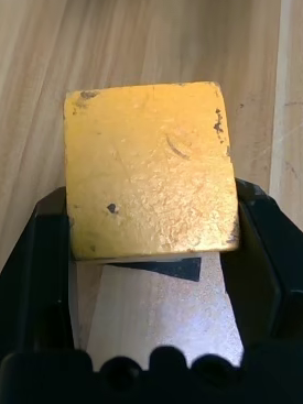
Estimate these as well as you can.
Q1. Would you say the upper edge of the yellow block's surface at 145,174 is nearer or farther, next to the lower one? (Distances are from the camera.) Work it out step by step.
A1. Normal (right, down, forward): x=-0.03, y=-0.31, z=-0.95
Result: farther

